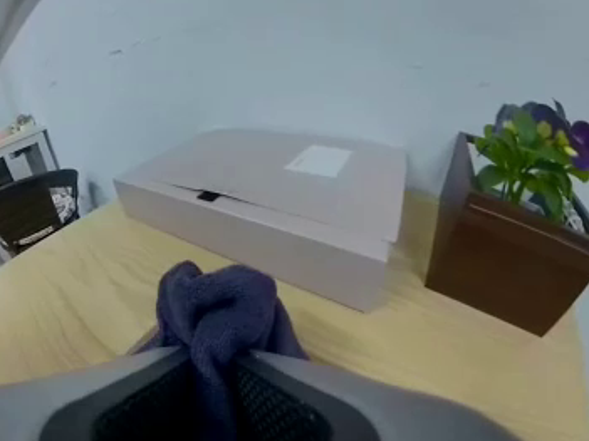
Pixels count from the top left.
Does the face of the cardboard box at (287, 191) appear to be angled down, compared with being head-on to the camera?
No.
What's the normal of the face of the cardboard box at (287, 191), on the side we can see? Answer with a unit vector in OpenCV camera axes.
x=0.03, y=-0.81, z=-0.59
